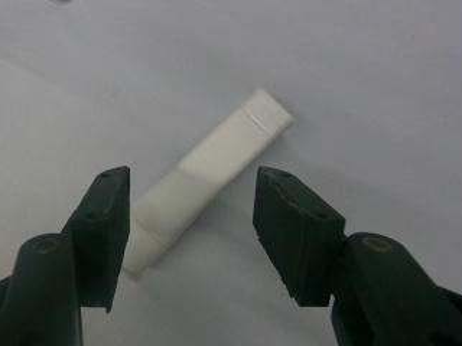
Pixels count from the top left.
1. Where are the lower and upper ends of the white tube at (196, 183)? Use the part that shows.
(119, 263) and (274, 100)
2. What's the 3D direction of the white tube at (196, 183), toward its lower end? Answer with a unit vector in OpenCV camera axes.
(-0.68, 0.73, -0.09)
